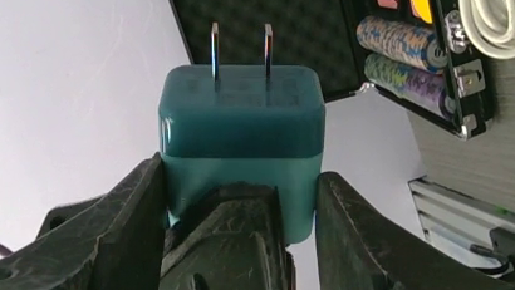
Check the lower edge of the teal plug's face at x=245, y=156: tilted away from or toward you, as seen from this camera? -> away
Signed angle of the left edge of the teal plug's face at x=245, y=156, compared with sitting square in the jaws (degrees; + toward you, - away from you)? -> 1
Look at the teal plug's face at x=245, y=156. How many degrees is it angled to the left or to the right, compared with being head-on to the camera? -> 0 degrees
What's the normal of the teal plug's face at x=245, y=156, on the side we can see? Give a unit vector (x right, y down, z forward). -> [0.02, 0.46, -0.89]
